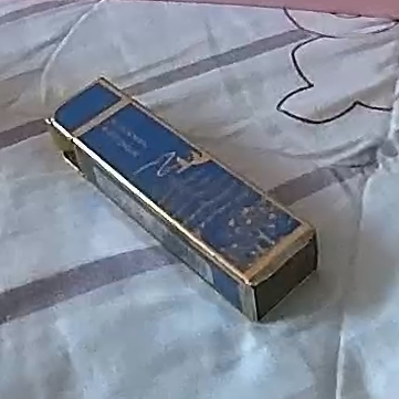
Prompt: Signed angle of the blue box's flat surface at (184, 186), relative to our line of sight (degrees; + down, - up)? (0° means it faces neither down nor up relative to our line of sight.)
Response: -42

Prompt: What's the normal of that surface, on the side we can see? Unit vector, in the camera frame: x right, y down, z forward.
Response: [-0.15, -0.65, -0.74]

